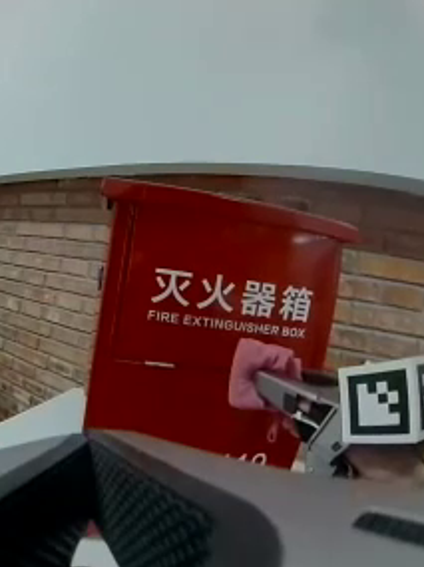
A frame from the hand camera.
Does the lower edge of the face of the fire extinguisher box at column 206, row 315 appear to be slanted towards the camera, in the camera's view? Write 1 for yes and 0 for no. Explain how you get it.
Normal (right, down, forward): (0.35, 0.08, -0.93)
Result: 0
